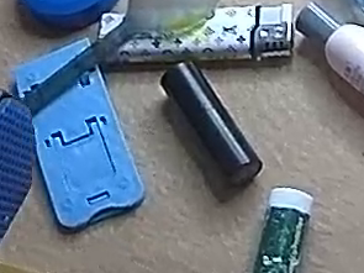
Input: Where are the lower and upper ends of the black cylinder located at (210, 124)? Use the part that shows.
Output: (249, 182) and (173, 65)
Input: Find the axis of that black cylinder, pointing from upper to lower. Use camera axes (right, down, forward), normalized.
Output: x=0.46, y=0.77, z=-0.45
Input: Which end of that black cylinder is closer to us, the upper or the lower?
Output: lower
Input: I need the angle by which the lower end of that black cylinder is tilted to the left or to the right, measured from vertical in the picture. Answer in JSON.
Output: {"direction": "right", "degrees": 33}
